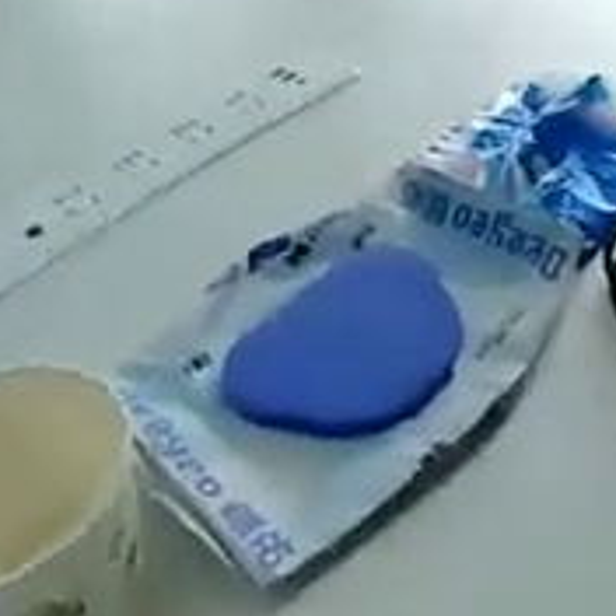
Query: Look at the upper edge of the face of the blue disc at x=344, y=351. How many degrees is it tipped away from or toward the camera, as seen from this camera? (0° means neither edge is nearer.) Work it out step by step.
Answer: Normal (right, down, forward): (0.00, -0.71, -0.70)
Result: 42° away from the camera.
